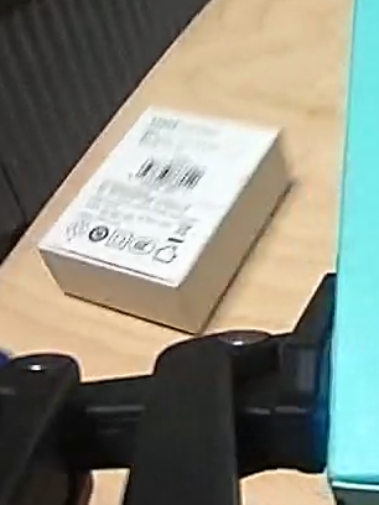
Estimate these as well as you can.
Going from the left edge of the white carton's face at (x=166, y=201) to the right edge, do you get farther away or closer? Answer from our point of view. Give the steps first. Normal (right, down, forward): [-0.25, -0.65, -0.71]
Result: closer
